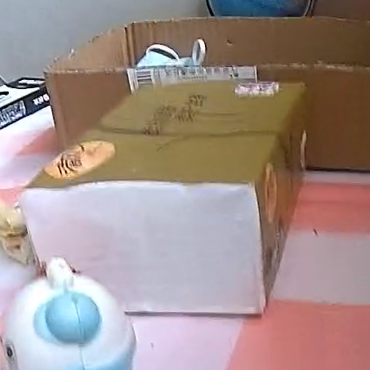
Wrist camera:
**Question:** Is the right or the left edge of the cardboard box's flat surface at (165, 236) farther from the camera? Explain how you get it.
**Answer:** Normal (right, down, forward): [-0.27, 0.39, -0.88]
Result: Left

